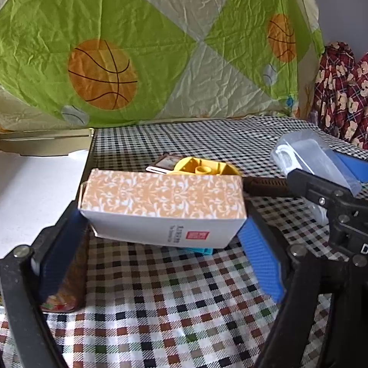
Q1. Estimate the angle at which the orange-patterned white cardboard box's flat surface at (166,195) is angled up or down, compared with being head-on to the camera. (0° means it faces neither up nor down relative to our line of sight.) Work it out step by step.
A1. Normal (right, down, forward): x=0.10, y=-0.57, z=-0.82
Result: Up by 32°.

